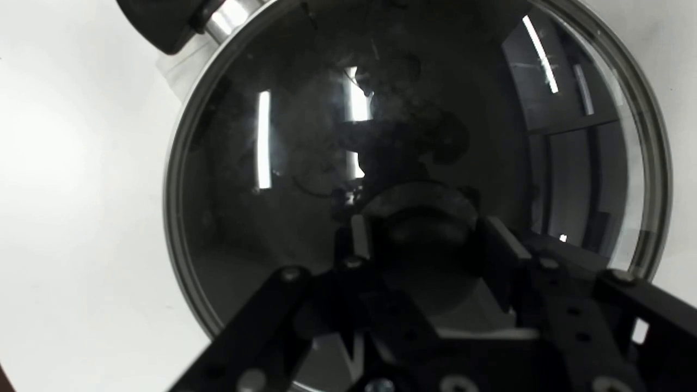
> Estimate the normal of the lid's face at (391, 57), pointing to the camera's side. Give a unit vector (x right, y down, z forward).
(-0.05, 0.24, -0.97)
